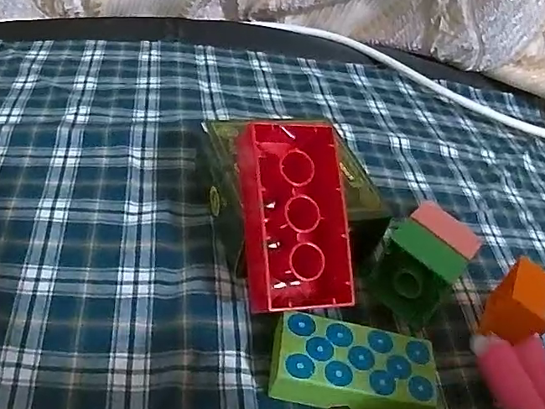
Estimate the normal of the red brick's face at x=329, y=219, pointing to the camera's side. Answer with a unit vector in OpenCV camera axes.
[0.25, -0.23, -0.94]
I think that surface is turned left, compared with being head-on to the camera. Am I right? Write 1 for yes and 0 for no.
0
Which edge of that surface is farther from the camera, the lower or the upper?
The upper edge
